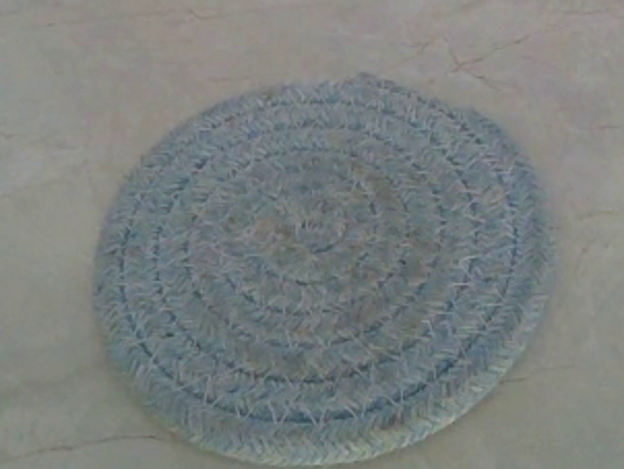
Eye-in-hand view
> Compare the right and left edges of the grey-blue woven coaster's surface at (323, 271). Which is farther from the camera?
The left edge.
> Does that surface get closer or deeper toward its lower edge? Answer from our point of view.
Closer.
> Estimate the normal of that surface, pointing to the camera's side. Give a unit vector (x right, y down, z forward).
(-0.14, -0.55, -0.83)
